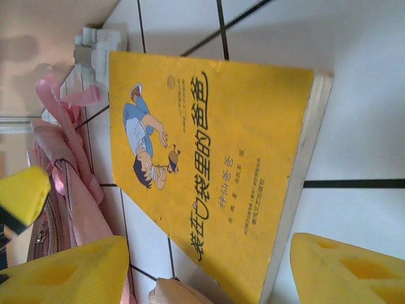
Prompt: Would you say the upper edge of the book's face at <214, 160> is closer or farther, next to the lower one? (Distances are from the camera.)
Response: Closer.

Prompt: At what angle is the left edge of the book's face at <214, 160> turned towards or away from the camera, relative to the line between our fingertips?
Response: 48° away from the camera.

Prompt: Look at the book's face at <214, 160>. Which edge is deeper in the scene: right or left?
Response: The left edge.

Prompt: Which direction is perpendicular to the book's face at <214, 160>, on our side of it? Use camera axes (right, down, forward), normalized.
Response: [-0.75, 0.12, -0.65]

